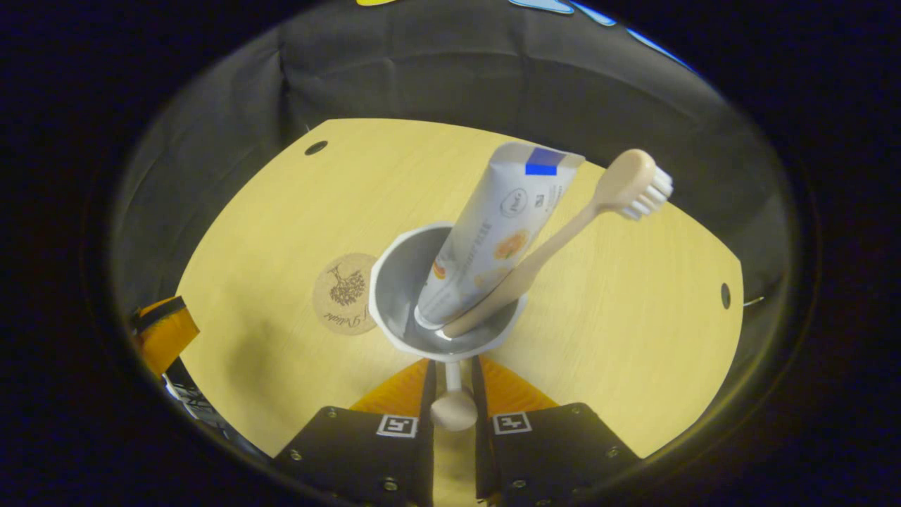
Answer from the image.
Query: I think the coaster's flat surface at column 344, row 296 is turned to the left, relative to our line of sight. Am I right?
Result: Yes
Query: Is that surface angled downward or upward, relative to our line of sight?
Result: Up
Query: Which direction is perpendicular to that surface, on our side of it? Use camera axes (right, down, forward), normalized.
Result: (-0.09, -0.45, -0.89)
